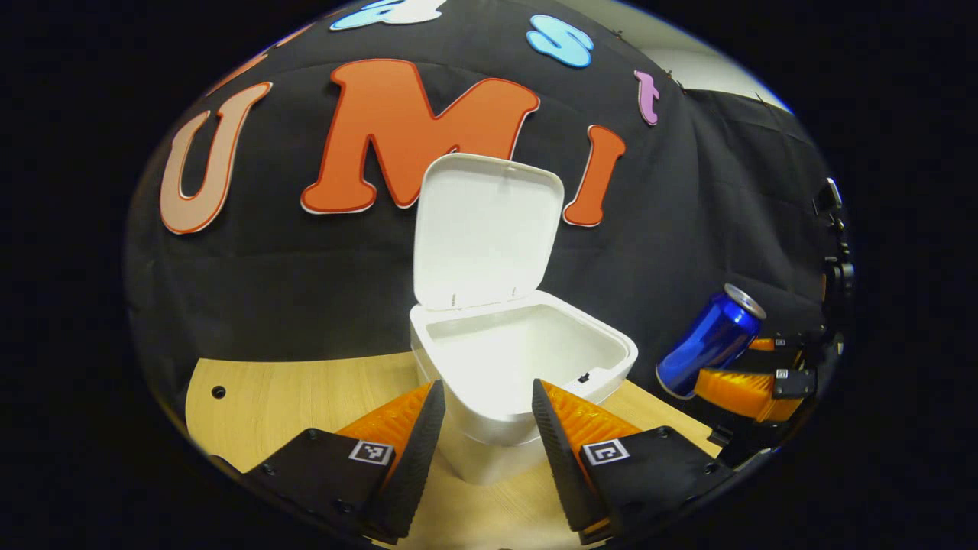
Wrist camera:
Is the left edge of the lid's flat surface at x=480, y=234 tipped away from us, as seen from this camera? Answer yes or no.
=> no
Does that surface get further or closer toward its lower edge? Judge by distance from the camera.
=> further
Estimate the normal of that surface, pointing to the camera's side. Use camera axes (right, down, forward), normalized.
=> (0.45, 0.39, -0.80)
